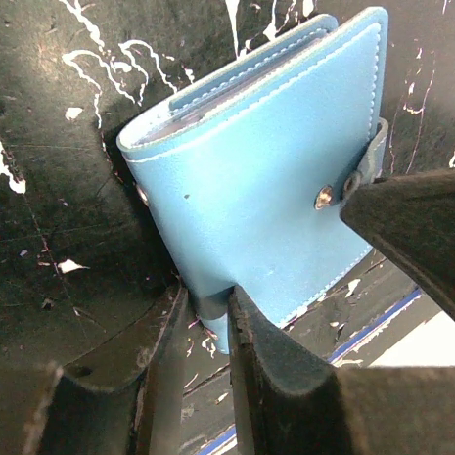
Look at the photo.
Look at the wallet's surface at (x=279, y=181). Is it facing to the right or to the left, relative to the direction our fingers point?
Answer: right
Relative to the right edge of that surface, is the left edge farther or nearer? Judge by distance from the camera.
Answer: nearer
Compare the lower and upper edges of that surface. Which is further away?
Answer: lower
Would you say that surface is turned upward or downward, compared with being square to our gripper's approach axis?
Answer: up
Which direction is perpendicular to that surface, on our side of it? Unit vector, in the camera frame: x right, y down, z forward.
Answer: [0.56, 0.52, -0.64]
